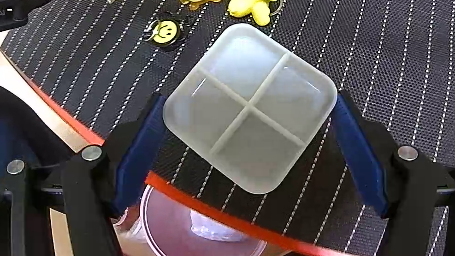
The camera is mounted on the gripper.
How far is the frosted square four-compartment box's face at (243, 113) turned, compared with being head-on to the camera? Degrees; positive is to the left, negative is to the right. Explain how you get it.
Normal (right, down, forward): (-0.14, -0.07, -0.99)
Result: 5
